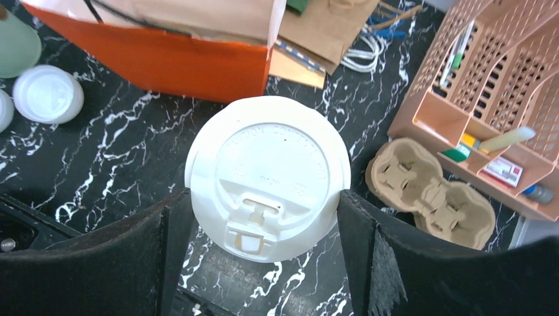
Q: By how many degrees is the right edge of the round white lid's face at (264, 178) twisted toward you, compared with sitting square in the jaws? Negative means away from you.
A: 0
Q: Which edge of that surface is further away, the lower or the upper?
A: lower
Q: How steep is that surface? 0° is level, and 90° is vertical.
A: 21 degrees
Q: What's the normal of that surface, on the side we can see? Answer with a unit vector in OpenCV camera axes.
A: x=0.02, y=0.21, z=-0.98
